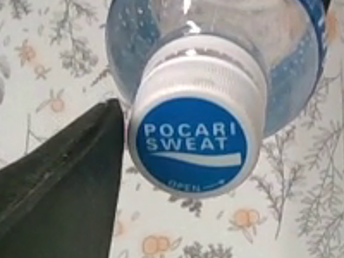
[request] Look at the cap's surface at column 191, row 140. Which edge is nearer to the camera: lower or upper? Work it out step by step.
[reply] Normal (right, down, forward): x=-0.13, y=0.50, z=-0.86
Result: The upper edge.
